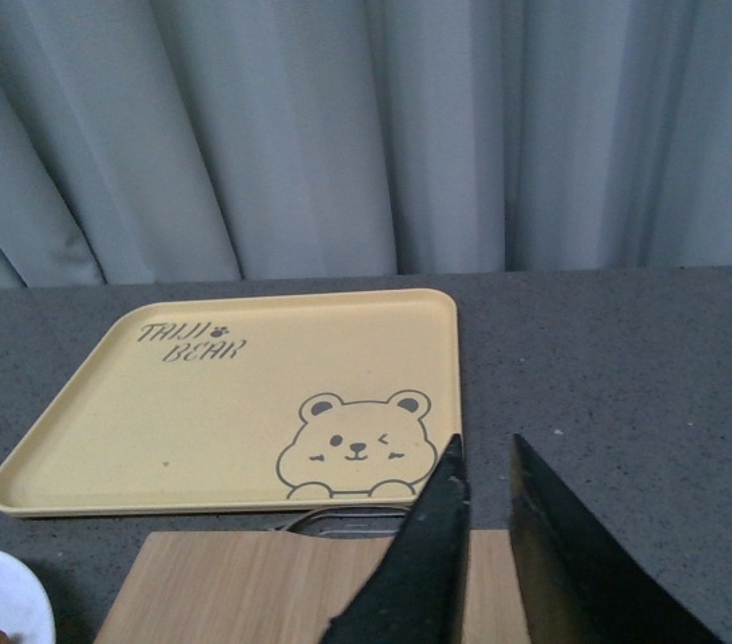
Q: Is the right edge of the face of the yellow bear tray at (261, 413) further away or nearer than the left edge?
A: Nearer
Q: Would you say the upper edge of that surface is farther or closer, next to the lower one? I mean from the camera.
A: Farther
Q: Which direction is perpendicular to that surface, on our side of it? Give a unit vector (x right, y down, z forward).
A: x=-0.15, y=-0.81, z=-0.57
